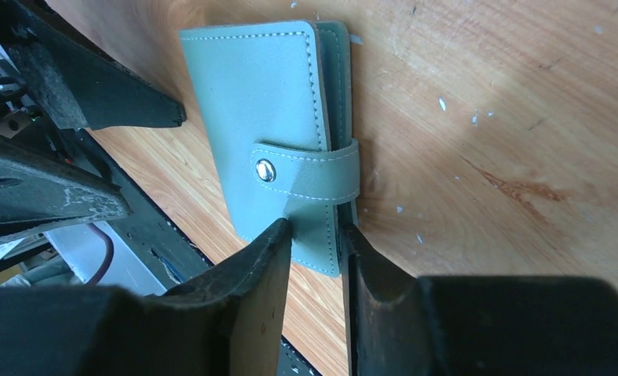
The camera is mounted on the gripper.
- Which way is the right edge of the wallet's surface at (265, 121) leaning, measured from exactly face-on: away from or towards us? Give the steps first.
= Normal (right, down, forward): (-0.62, 0.43, -0.65)
Result: Towards us
